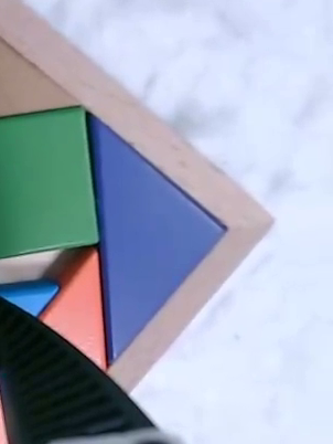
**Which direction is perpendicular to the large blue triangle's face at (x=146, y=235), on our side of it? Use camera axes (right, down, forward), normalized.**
[0.41, 0.14, -0.90]

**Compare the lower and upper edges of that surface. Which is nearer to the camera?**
upper

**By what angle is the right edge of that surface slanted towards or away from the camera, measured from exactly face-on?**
23 degrees away

